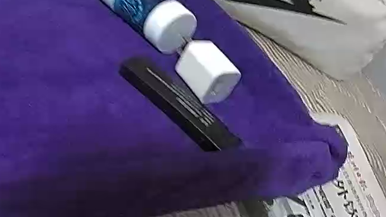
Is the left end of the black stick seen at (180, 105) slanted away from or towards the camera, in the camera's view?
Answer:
Away
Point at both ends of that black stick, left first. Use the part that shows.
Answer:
(124, 60) and (232, 154)
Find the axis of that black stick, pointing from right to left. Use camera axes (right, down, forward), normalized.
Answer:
(-0.74, -0.64, 0.19)
